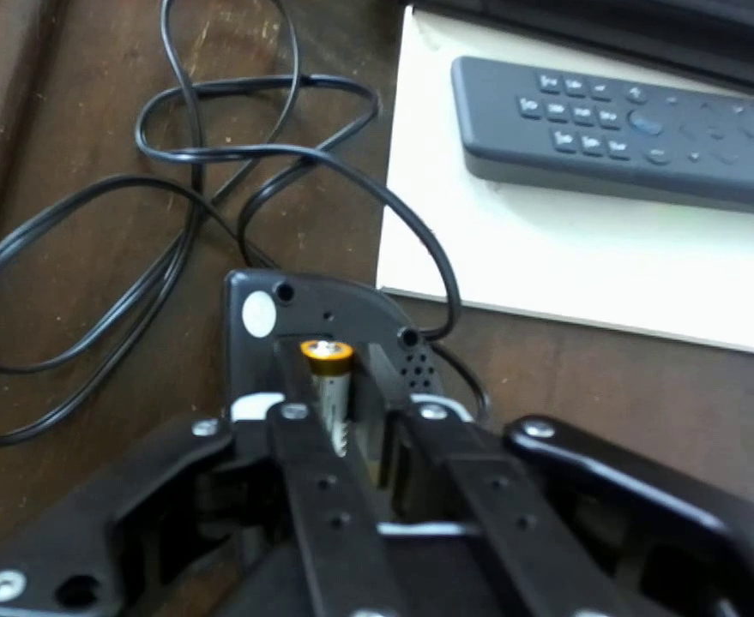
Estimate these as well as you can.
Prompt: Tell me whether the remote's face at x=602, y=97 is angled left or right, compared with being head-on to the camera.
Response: right

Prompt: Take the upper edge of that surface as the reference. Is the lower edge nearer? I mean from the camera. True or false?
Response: true

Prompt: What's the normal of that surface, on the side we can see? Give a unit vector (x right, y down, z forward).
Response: [0.34, -0.43, -0.84]

